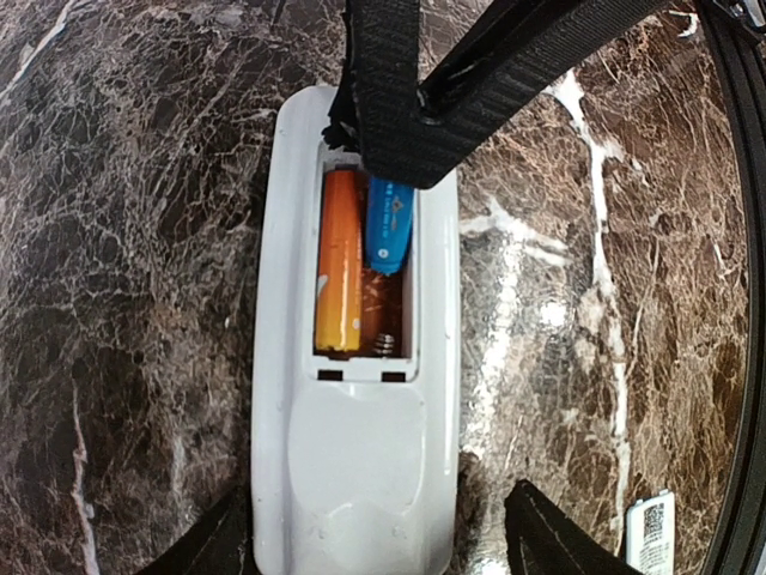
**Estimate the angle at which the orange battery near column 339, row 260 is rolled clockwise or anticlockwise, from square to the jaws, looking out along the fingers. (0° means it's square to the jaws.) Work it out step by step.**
Ends: upper column 343, row 170; lower column 336, row 351
Axis, lower to upper (right, down, forward): (0.02, -0.98, 0.19)
Fingers: (-0.02, -0.40, 0.92)
Result: 3° clockwise

